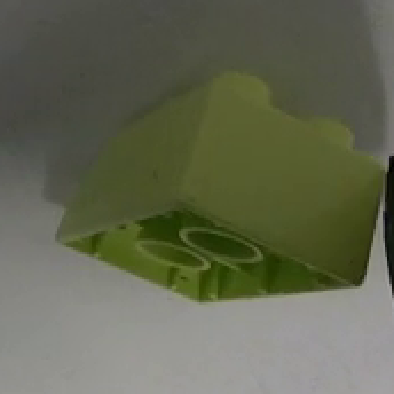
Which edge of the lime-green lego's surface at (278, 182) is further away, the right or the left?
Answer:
Right
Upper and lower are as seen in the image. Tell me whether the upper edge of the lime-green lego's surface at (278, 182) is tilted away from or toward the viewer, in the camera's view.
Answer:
Away
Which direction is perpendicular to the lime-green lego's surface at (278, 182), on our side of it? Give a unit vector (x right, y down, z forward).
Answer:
(0.41, -0.11, -0.91)
